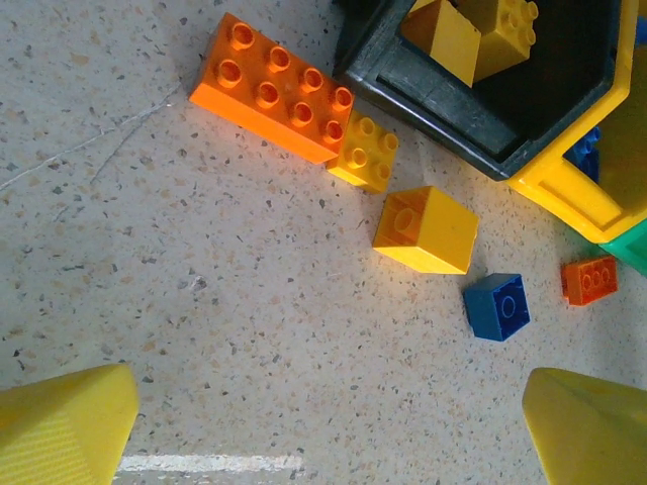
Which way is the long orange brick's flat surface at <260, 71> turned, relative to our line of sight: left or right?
Right
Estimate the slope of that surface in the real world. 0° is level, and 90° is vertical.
1°
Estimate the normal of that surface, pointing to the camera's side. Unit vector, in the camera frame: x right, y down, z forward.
[0.53, 0.00, -0.85]
